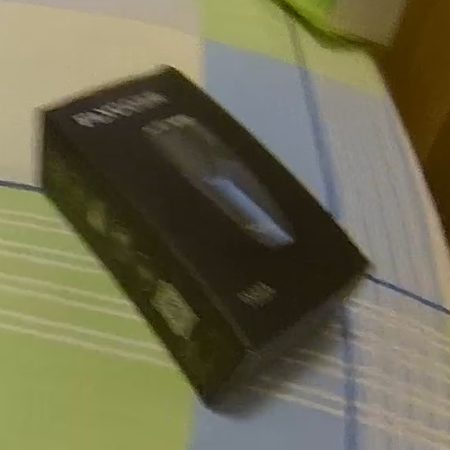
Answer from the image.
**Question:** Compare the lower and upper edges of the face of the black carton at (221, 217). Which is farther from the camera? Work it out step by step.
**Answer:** Normal (right, down, forward): [0.32, -0.63, -0.70]
Result: upper

